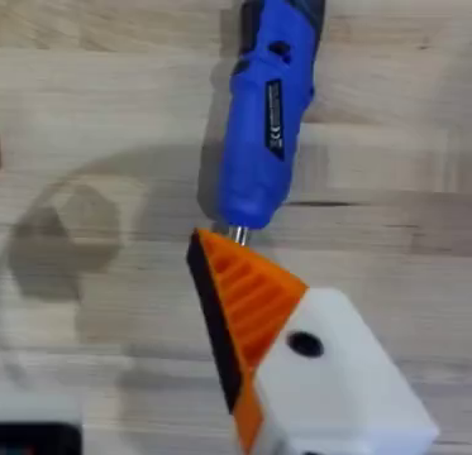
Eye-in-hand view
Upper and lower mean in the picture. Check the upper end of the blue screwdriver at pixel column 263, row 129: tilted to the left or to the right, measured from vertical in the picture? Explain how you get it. Ends: upper column 285, row 0; lower column 244, row 244
Result: right
